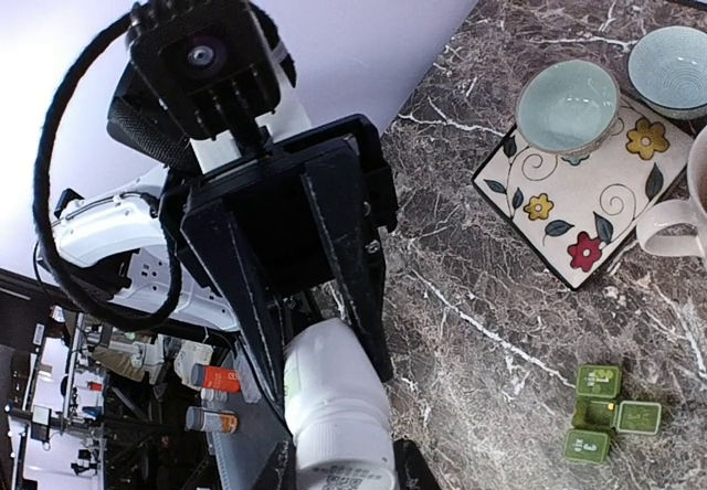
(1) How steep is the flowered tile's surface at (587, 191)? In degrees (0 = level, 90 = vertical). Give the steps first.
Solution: Normal (right, down, forward): [-0.74, -0.33, -0.59]
Up: [-0.74, -0.32, -0.60]
Result: 1 deg.
